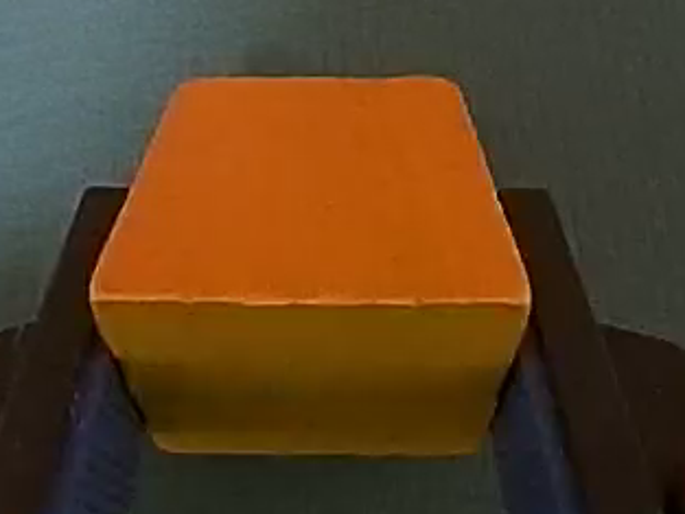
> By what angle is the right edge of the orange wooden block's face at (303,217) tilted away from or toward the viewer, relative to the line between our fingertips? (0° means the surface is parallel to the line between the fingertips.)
1 degree toward
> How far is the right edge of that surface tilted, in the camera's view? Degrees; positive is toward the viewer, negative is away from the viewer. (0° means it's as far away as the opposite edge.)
3
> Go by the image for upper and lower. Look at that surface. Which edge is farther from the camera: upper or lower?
upper
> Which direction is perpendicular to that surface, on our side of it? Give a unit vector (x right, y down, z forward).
(-0.01, -0.85, -0.53)
